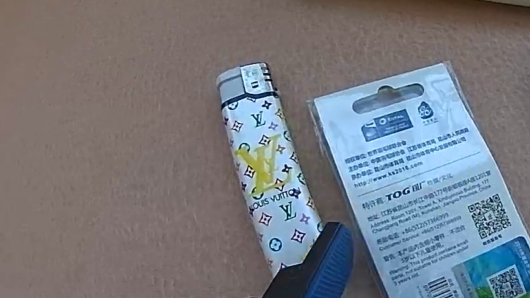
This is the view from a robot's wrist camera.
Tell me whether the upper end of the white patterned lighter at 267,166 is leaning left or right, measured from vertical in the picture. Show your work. Ends: upper 244,65; lower 298,265
Result: left
